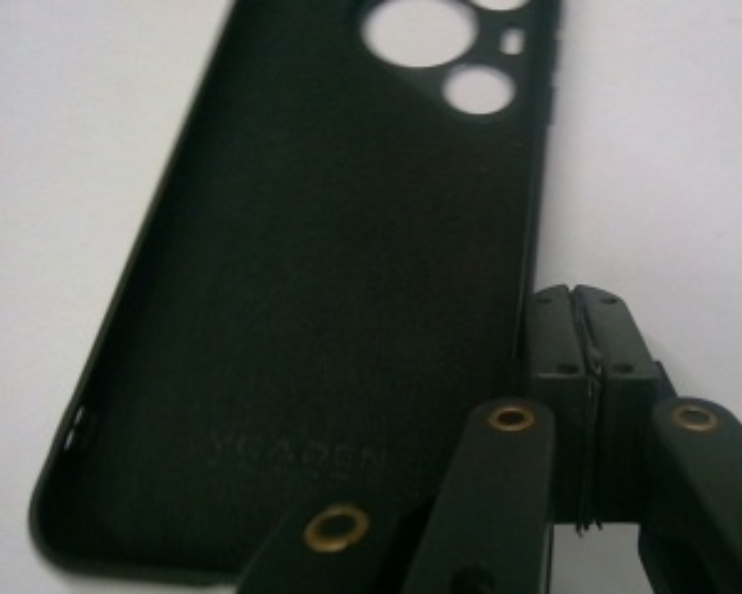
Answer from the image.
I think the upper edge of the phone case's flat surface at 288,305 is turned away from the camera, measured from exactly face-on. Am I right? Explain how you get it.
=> Normal (right, down, forward): x=-0.16, y=-0.35, z=-0.92
Result: Yep.
